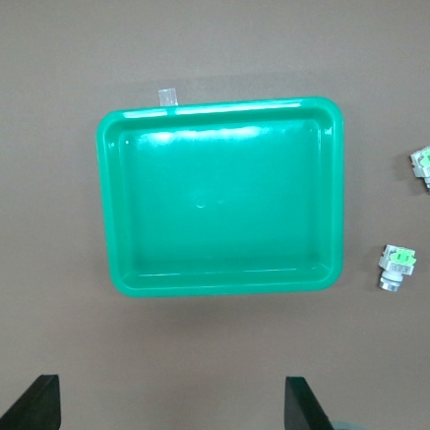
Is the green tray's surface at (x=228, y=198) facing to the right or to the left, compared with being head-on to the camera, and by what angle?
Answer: to the right by 2 degrees
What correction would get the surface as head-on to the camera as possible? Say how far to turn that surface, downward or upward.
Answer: turn it upward by 7 degrees
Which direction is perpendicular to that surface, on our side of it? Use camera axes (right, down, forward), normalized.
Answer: x=0.00, y=0.16, z=-0.99
